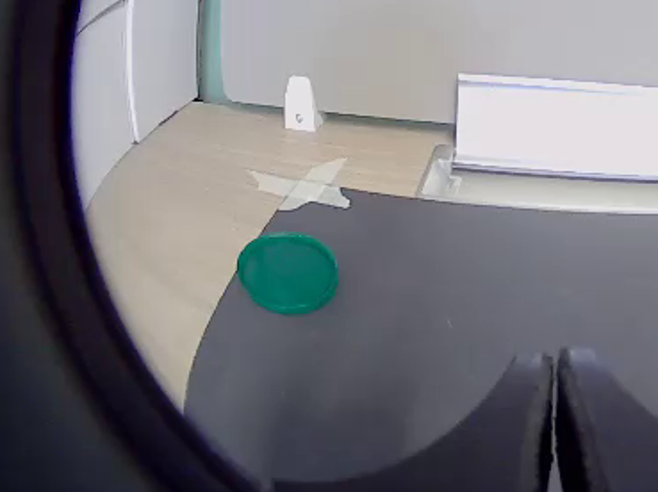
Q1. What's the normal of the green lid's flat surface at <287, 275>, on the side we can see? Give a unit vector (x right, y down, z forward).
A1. [-0.15, -0.79, -0.60]

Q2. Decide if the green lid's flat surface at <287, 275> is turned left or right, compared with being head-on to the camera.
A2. left

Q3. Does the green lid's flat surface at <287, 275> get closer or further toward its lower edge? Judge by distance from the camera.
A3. closer

